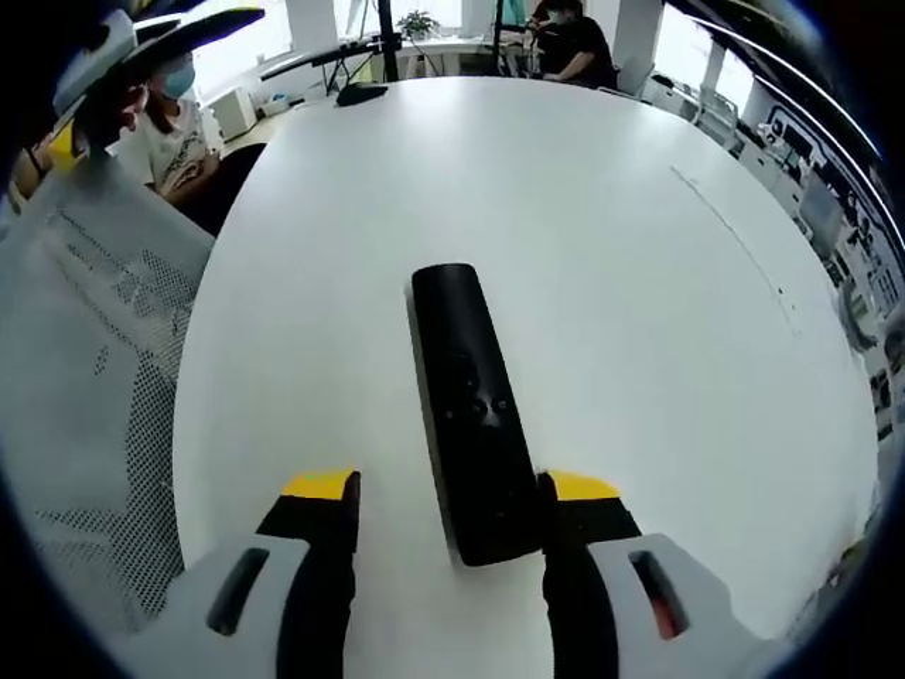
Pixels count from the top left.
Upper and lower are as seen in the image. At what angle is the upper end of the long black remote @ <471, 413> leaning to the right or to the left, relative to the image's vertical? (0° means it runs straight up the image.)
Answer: Left by 13 deg
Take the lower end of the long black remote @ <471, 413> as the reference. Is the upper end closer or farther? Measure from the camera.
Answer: Farther
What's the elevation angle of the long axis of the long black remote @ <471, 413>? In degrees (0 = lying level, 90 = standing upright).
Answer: 1 deg
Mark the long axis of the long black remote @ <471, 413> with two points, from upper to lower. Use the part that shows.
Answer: <436, 265> and <504, 560>
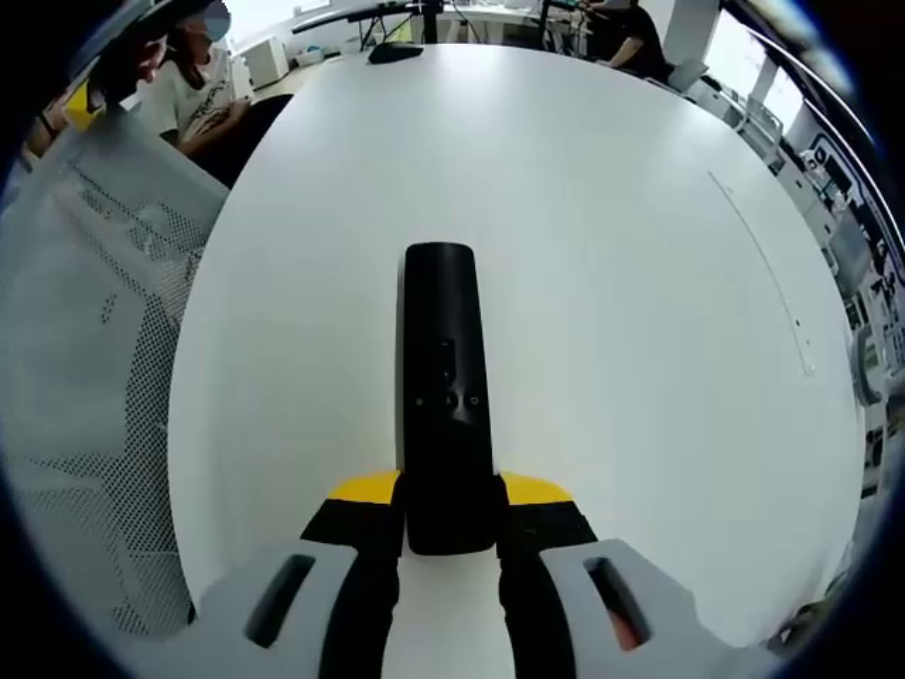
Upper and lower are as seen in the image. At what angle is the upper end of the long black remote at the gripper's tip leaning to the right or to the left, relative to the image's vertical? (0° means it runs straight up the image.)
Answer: Left by 4 deg
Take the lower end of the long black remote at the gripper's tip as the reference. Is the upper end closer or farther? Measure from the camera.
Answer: Farther
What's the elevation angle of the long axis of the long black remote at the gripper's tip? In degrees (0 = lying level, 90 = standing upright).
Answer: 1 deg
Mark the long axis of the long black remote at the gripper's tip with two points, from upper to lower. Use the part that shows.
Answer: <436, 243> and <455, 554>
